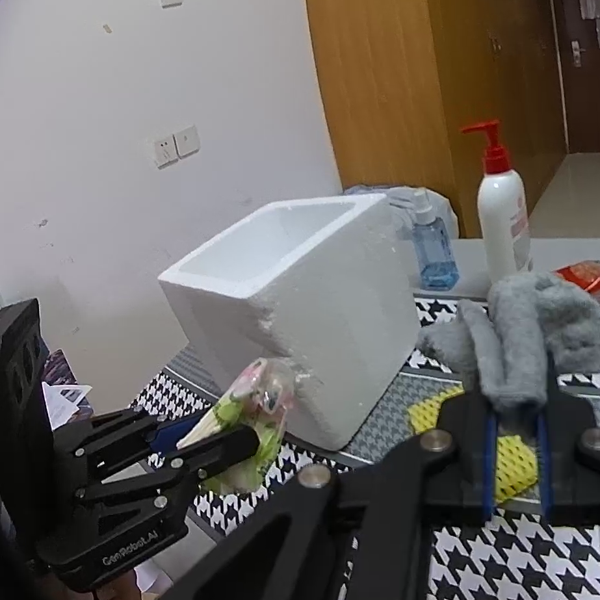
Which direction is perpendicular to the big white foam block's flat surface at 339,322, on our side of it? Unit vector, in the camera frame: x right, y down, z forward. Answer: x=0.67, y=0.09, z=-0.74
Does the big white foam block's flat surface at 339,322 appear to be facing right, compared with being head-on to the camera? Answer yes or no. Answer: yes
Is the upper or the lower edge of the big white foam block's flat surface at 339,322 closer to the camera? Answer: upper
